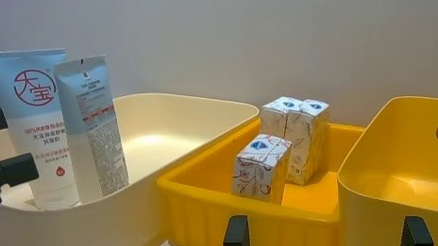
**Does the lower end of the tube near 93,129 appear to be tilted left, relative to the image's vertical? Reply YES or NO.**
NO

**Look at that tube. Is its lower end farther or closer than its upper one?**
farther

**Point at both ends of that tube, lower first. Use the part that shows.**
108,197 and 77,57

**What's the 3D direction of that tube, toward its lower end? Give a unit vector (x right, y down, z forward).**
x=0.10, y=0.98, z=0.19

